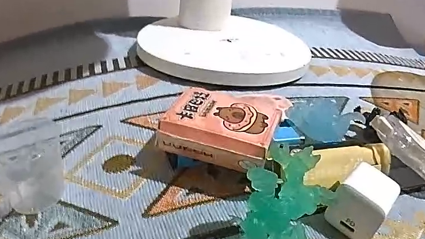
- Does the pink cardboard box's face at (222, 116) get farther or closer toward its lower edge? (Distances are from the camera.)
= closer
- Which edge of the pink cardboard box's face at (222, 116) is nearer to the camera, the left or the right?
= left
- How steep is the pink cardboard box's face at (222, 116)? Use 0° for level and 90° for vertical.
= 2 deg
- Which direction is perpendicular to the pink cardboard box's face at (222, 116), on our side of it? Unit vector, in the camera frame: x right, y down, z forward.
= [0.08, -0.82, -0.57]
